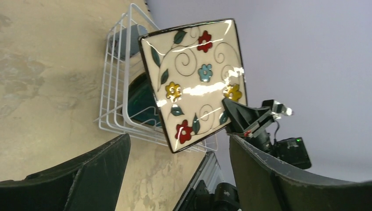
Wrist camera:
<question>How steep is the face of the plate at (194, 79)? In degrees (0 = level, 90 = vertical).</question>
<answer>37°</answer>
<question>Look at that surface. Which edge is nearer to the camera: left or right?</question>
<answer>left</answer>
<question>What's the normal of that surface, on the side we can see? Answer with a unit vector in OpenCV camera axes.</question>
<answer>[0.56, 0.13, -0.82]</answer>
